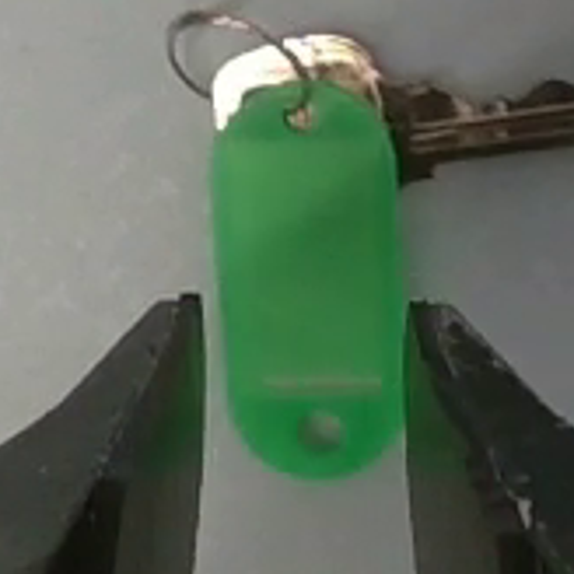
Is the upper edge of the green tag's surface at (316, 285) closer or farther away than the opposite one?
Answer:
Closer
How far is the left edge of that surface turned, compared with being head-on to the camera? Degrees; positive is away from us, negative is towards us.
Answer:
5
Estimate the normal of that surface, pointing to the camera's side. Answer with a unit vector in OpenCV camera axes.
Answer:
[-0.11, 0.17, -0.98]
